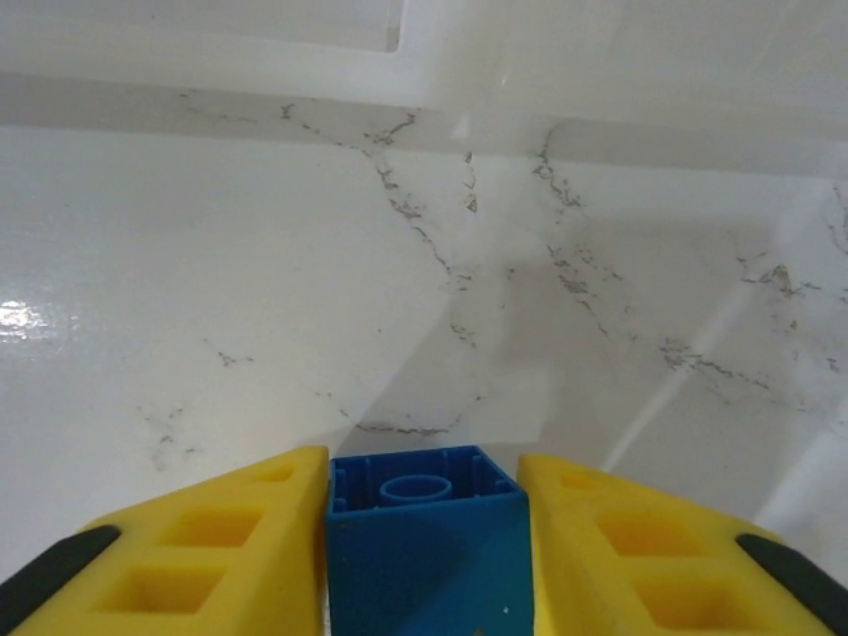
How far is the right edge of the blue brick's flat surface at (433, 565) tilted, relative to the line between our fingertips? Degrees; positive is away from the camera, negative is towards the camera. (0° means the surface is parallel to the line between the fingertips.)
9
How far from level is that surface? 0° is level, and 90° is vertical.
2 deg
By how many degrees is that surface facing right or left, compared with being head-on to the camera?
right by 10 deg
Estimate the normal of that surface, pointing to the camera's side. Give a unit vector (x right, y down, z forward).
x=0.14, y=0.00, z=-0.99
